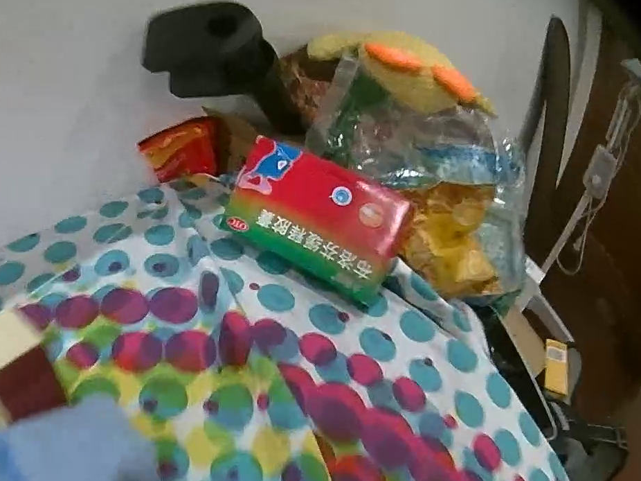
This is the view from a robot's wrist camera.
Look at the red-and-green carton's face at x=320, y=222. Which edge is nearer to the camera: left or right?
Right

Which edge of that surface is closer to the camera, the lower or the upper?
Lower

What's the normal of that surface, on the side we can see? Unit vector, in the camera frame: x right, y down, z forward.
(-0.20, -0.20, -0.96)

